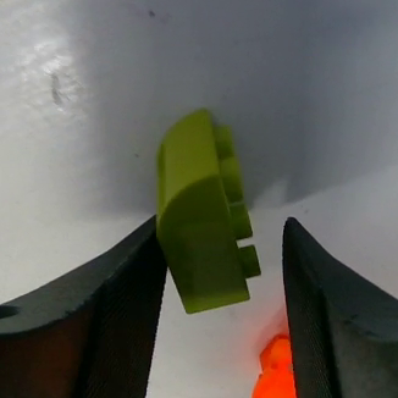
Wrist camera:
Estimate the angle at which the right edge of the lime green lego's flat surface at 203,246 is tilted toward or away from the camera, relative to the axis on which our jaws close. away from the camera by 7°
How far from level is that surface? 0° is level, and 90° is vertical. 7°
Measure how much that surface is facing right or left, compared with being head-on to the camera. right by 3°
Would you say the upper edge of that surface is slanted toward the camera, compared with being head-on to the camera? yes
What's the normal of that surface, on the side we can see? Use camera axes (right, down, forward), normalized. (0.03, 0.53, -0.85)
